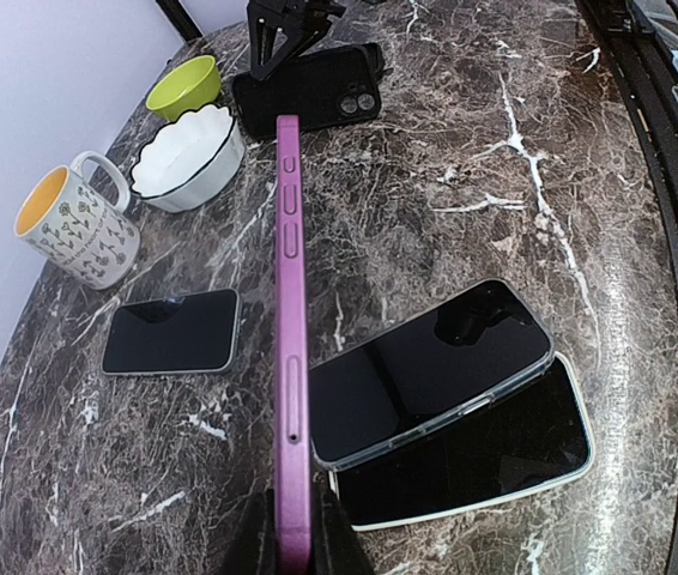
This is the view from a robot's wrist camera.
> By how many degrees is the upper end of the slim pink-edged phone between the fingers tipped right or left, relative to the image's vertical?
0 degrees
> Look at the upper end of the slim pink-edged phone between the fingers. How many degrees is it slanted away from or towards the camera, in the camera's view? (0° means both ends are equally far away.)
away by 31 degrees
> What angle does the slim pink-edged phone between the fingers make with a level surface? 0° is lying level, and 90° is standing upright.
1 degree
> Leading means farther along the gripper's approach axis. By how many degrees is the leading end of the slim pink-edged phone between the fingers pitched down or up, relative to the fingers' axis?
up by 36 degrees
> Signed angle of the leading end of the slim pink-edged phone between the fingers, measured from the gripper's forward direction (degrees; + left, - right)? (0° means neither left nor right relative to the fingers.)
-1
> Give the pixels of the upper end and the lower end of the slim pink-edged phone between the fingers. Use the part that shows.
(x=290, y=115) and (x=294, y=574)
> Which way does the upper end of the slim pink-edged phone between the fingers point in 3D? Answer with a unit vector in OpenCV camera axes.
(-0.06, -0.87, 0.50)
